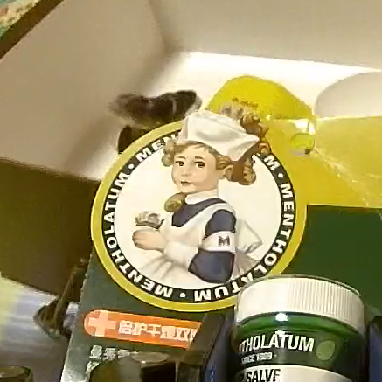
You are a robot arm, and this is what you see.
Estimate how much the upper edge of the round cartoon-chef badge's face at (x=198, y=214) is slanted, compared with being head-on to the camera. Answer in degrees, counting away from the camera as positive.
29
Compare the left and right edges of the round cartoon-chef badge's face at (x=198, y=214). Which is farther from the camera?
Left.
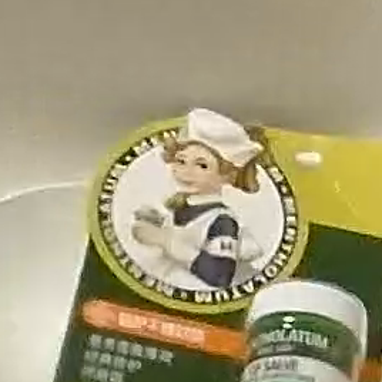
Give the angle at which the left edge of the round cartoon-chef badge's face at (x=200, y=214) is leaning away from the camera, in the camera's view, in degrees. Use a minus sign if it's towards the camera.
-5
